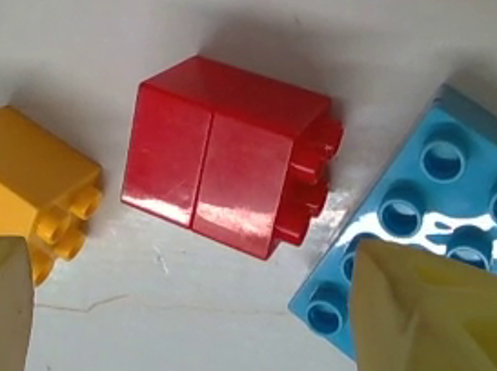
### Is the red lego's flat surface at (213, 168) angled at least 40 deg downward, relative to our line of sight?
No.

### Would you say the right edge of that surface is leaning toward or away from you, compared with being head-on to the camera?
Toward.

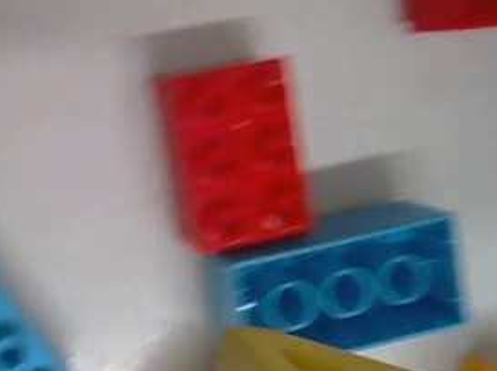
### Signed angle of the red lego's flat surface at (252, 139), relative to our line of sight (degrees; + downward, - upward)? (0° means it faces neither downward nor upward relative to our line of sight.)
7

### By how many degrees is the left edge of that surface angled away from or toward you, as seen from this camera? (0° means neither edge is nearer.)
Toward by 26 deg.

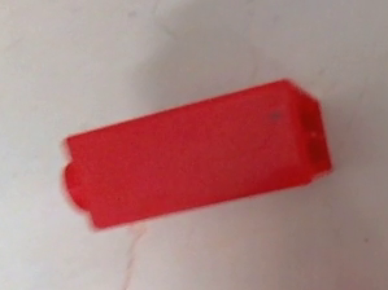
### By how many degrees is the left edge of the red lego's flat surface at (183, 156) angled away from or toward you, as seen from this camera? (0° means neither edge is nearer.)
Away by 21 deg.

